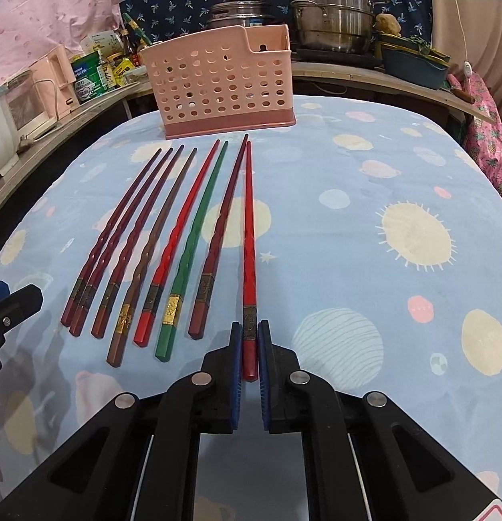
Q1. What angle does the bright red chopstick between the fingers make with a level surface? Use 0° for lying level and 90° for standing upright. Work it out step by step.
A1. Ends: upper [248, 141]; lower [250, 381]
Axis, lower to upper (right, down, forward): [-0.01, -0.78, 0.62]
Up: [-0.12, -0.61, -0.78]
Result: 1°

